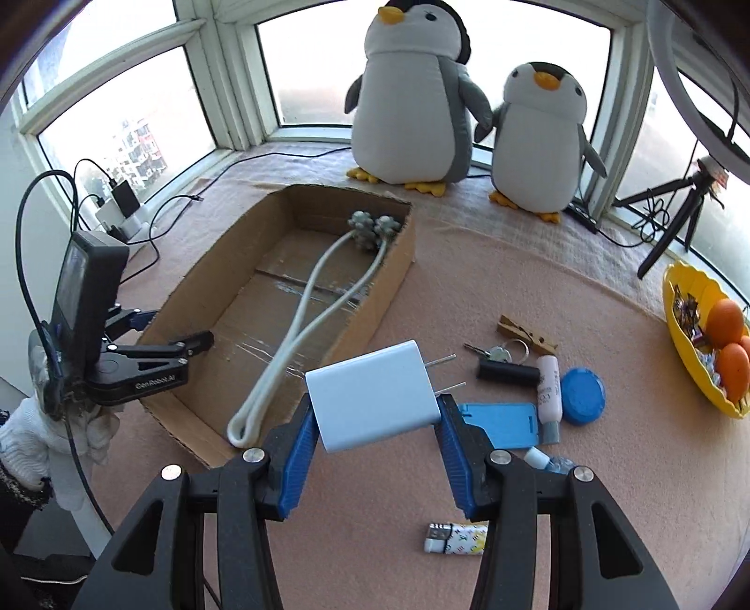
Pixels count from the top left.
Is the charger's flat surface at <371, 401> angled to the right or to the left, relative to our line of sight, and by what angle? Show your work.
Normal (right, down, forward): x=-0.02, y=-0.41, z=-0.91
Result: to the left by 1°
